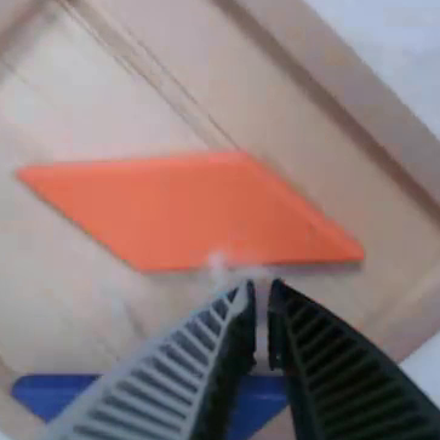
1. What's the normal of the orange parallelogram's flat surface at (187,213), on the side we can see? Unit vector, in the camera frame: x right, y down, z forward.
x=-0.16, y=0.27, z=-0.95
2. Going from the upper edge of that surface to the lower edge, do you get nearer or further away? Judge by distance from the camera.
further away
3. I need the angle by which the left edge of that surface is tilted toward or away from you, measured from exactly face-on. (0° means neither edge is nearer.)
away by 13 degrees
